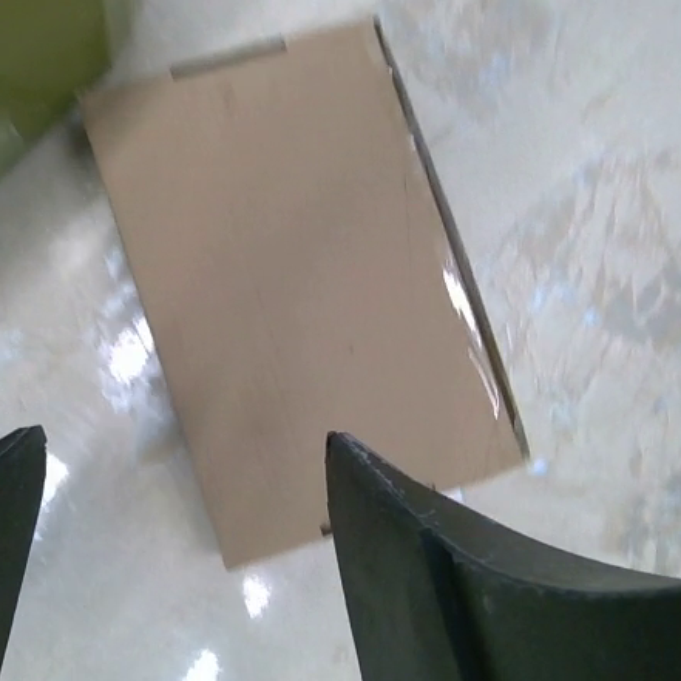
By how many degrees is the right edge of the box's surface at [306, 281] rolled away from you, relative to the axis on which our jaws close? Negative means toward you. 3
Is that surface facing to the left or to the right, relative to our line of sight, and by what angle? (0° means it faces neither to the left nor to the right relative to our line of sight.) Right by 13°
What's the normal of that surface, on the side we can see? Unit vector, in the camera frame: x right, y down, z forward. [0.27, -0.07, -0.96]
